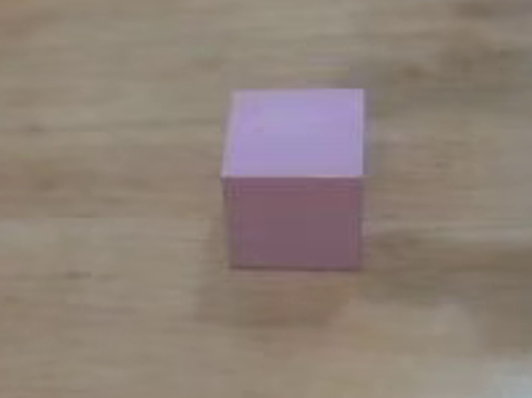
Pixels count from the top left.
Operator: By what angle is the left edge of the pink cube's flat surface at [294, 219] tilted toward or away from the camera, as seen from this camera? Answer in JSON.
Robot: {"direction": "away", "degrees": 2}
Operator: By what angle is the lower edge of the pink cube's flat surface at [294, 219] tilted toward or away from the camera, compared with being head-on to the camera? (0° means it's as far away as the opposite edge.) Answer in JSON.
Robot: {"direction": "away", "degrees": 46}
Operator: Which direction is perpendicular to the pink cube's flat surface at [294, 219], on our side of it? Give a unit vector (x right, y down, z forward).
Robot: (-0.04, 0.70, -0.71)
